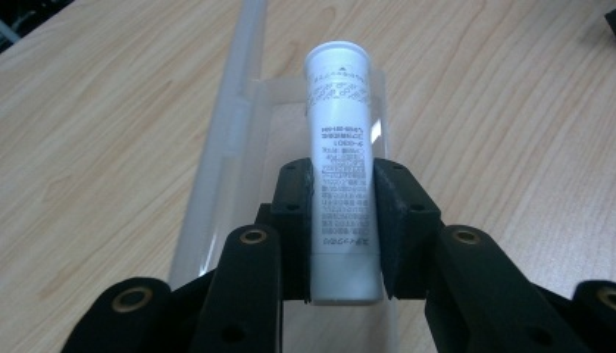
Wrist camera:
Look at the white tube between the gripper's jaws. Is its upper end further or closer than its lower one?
further
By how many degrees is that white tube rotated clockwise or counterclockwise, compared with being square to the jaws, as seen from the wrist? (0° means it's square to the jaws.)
counterclockwise by 1 degree
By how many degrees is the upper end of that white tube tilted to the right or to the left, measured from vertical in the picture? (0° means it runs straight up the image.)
to the left by 3 degrees
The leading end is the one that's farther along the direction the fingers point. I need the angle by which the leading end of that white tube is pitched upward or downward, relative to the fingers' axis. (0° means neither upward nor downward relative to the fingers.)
upward by 50 degrees
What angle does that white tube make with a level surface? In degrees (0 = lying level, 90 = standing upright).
6 degrees
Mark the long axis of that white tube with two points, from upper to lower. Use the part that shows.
<336, 41> and <348, 304>
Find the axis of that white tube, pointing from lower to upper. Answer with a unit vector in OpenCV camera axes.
x=0.00, y=-0.93, z=0.37
